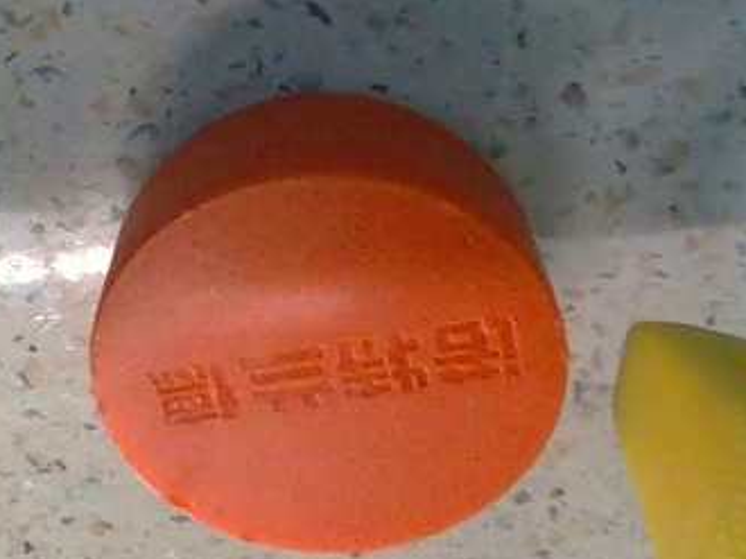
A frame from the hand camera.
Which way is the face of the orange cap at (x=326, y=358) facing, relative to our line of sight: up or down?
down
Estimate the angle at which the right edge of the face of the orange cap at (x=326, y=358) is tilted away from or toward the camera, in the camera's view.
1 deg away from the camera
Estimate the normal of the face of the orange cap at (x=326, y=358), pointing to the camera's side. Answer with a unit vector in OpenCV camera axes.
x=0.06, y=0.56, z=-0.83
